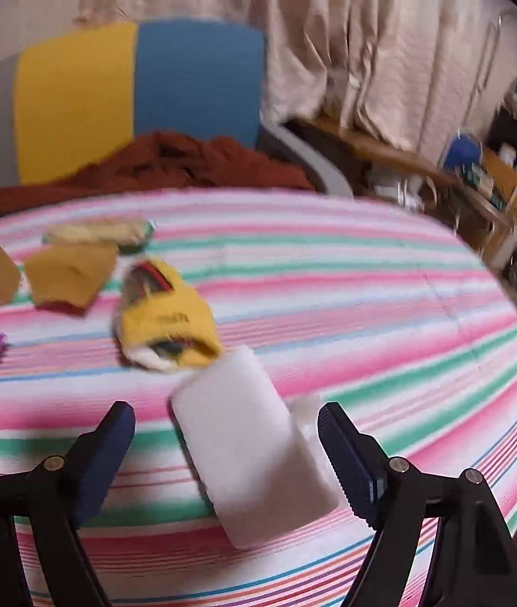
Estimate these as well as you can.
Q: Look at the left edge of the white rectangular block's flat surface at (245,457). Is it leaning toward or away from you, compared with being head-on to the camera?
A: away from me
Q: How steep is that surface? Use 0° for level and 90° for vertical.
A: 37 deg
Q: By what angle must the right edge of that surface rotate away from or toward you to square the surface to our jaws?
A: turn it away from me by 26 deg
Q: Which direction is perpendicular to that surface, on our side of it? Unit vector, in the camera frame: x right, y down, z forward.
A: x=-0.34, y=-0.36, z=-0.87
